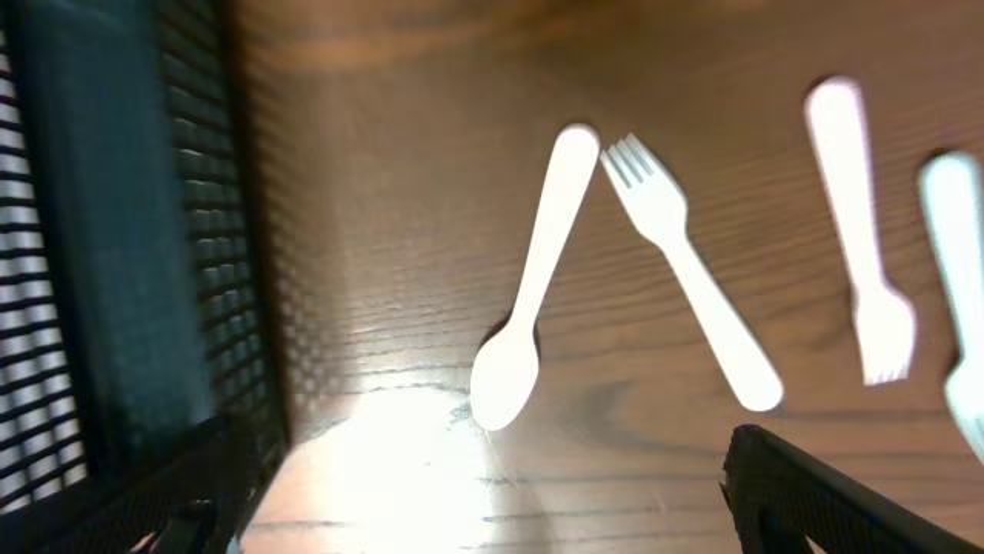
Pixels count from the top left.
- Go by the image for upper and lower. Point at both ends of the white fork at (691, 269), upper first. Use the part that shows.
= (619, 142) and (769, 409)
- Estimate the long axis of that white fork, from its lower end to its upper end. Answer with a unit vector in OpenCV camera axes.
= [-0.52, -0.85, -0.09]
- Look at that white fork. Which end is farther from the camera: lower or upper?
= lower
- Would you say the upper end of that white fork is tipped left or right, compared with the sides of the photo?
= left
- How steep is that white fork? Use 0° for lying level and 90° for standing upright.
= 0 deg
